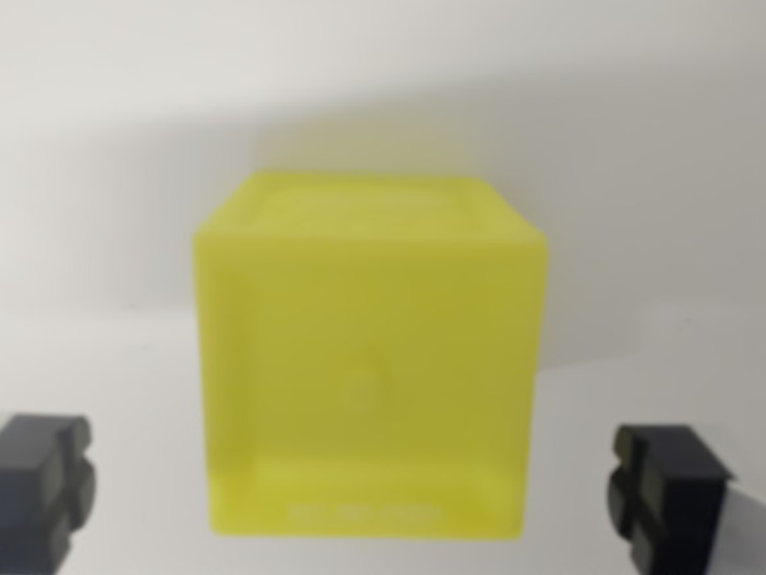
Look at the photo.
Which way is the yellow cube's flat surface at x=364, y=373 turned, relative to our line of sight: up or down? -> down
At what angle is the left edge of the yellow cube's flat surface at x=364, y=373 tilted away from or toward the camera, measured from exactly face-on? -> 3° toward
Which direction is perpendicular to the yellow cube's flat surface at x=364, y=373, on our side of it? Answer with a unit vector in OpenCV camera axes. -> x=0.07, y=0.31, z=-0.95
